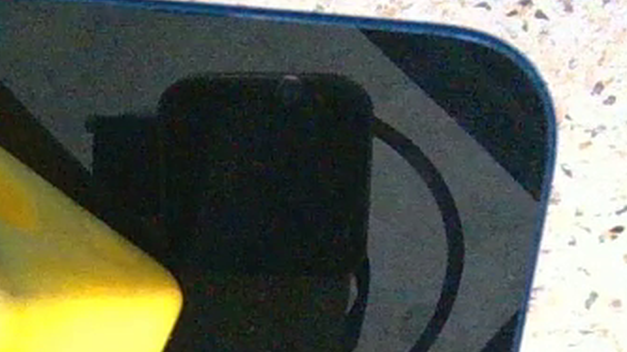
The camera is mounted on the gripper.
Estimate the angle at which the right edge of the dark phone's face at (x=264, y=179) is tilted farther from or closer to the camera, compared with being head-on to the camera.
farther by 3 degrees
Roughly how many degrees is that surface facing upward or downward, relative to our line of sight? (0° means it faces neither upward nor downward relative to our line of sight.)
up by 2 degrees
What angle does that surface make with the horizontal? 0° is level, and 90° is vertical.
12 degrees
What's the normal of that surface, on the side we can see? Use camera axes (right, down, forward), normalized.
x=0.12, y=-0.03, z=-0.99
